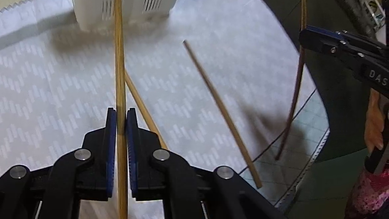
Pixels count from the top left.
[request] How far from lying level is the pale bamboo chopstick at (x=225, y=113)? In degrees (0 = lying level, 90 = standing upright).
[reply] 0°
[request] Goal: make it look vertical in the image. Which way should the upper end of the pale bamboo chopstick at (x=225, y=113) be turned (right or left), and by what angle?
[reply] Turn it right by 28°
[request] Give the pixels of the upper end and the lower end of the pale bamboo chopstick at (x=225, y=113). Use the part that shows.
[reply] (x=182, y=41) and (x=259, y=188)
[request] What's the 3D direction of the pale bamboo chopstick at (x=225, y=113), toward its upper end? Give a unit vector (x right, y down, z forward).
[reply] x=-0.49, y=-0.87, z=0.03
